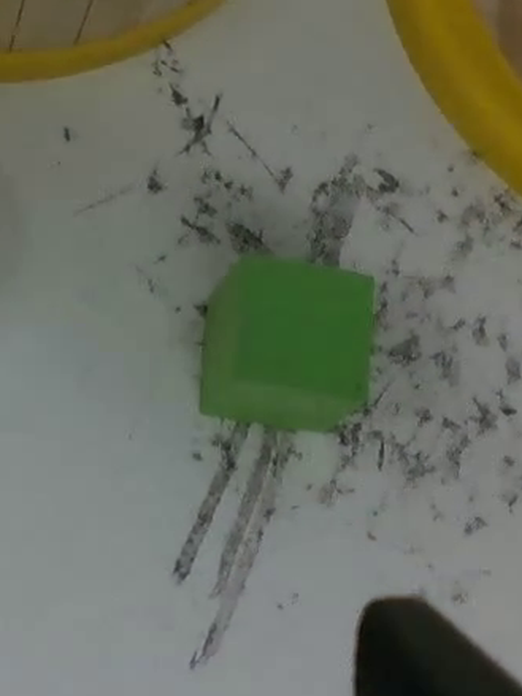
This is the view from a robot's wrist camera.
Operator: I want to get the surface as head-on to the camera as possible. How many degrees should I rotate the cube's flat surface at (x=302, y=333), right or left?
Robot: turn it 16° left
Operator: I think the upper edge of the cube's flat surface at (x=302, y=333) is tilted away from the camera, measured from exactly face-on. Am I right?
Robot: yep
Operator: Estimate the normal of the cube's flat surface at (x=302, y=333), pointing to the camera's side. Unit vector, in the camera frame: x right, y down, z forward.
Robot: x=0.23, y=-0.28, z=-0.93
